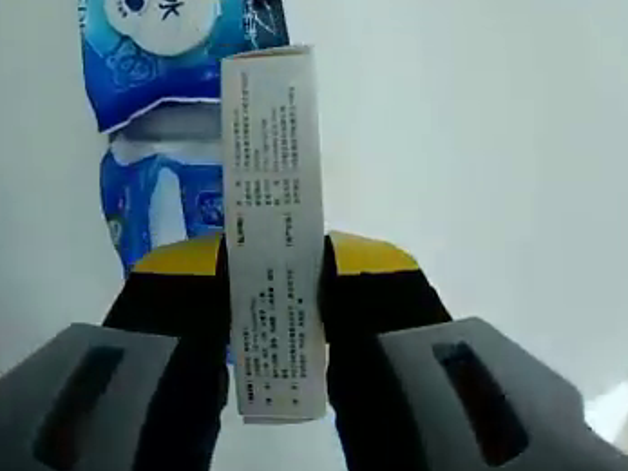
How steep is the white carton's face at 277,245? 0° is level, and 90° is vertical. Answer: 9 deg
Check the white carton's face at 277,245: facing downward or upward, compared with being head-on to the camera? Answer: Downward
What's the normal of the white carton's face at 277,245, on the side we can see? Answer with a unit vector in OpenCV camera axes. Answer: (0.03, 0.14, -0.99)
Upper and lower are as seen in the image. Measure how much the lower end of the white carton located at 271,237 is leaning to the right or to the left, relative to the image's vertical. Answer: To the right by 1 deg
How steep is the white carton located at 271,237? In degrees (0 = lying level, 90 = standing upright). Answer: 9 deg
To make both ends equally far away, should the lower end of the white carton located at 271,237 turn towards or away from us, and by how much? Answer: Turn it towards us by 11 deg
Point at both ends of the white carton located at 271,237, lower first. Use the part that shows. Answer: 276,421 and 266,48
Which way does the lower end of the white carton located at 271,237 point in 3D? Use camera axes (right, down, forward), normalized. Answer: (0.03, 0.99, 0.14)
